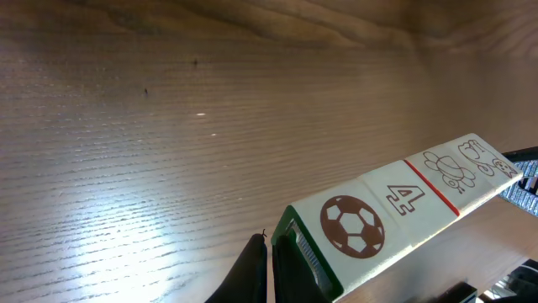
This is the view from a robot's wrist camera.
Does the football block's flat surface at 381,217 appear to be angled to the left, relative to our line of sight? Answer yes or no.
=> No.
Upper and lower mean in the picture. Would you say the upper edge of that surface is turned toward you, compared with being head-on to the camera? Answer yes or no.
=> No.
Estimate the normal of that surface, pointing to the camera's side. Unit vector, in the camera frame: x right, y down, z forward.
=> [0.22, -0.67, -0.71]
